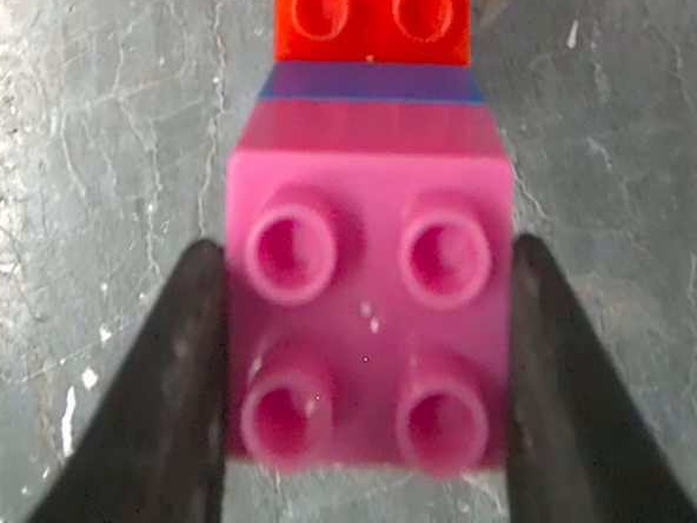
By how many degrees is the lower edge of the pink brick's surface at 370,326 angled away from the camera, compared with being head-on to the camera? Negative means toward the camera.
23

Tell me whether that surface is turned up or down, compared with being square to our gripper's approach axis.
Up

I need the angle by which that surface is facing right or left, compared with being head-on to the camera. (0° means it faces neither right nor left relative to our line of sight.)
0°

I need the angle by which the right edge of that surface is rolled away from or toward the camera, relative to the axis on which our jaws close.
0°

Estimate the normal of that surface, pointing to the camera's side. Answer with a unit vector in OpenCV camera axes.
[-0.02, 0.34, -0.94]

